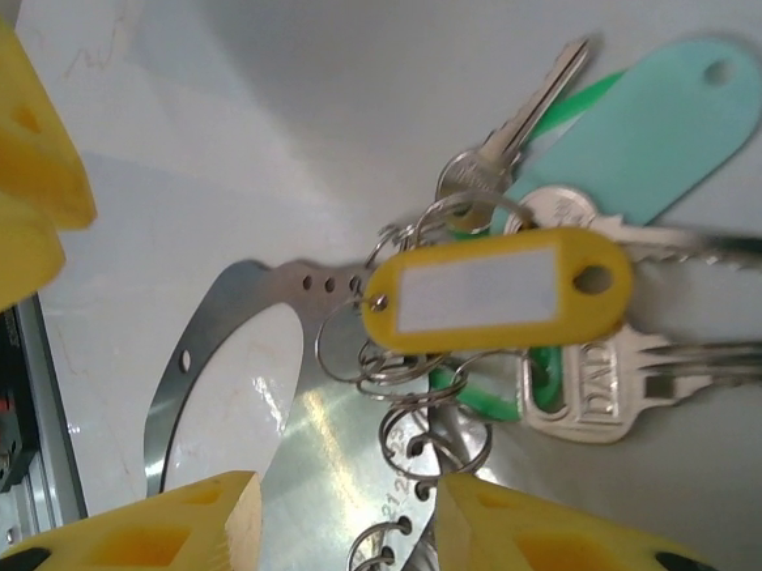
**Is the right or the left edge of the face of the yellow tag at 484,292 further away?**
the left edge

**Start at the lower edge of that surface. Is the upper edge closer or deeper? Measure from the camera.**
deeper

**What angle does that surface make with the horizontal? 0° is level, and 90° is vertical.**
20 degrees

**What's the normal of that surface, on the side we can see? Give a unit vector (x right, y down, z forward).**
(-0.43, -0.34, -0.83)

